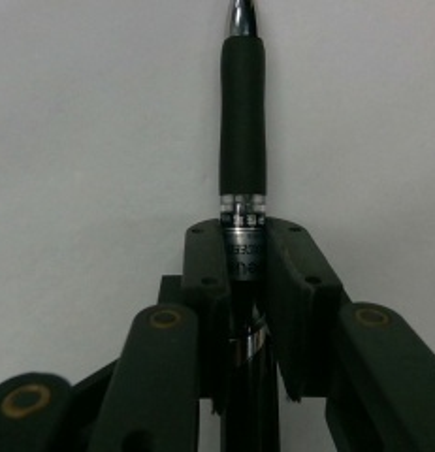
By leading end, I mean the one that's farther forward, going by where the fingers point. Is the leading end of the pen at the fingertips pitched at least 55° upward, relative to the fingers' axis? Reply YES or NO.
YES
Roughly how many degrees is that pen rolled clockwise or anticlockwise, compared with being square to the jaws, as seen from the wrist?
3° anticlockwise
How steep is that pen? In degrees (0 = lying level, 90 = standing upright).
1°
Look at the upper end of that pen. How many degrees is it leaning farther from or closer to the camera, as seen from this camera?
2° closer
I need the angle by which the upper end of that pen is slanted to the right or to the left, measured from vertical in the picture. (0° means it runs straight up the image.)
2° left
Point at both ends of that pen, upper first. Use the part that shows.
x=237, y=0 and x=256, y=451
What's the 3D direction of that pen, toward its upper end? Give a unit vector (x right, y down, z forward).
[-0.04, -1.00, -0.02]
